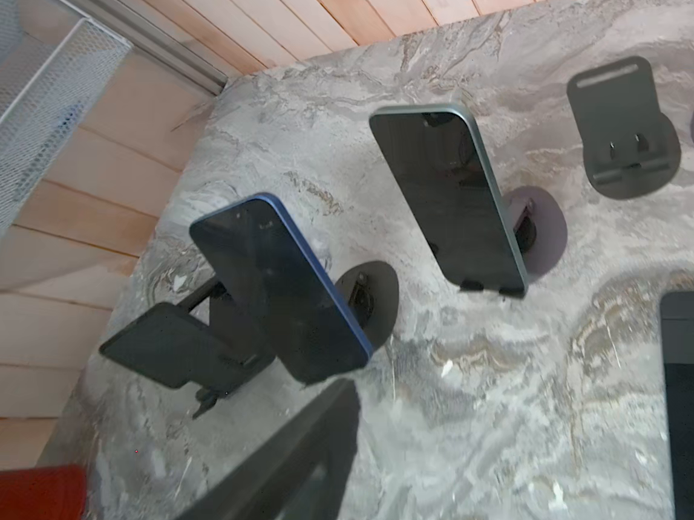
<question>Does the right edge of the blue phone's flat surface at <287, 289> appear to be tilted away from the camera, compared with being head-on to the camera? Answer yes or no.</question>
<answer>no</answer>
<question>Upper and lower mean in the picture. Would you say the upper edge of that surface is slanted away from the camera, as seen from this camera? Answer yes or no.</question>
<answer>no</answer>
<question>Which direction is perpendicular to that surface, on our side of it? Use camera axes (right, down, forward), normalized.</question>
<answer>(-0.43, 0.51, -0.75)</answer>
